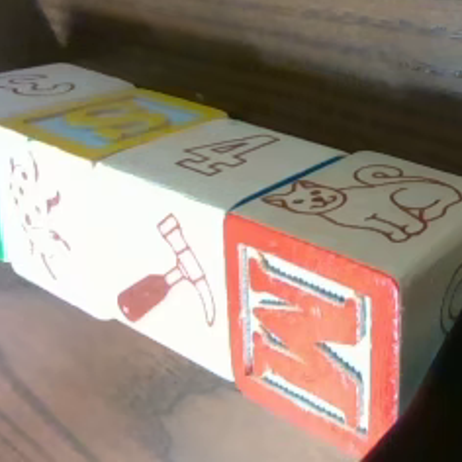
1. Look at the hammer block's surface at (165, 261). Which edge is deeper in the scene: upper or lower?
lower
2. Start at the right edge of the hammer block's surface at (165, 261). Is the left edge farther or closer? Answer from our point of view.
farther
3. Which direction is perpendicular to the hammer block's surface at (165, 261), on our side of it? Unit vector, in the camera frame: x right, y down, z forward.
[-0.73, 0.34, -0.59]
